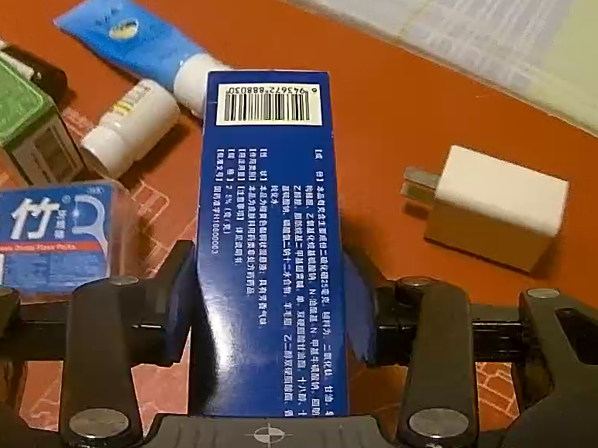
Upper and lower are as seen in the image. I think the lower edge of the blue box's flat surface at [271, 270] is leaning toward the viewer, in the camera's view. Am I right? Yes
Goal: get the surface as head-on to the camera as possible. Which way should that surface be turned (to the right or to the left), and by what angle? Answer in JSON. {"turn": "none", "degrees": 0}
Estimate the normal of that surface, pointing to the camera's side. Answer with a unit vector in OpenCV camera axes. (0.04, -0.43, -0.90)
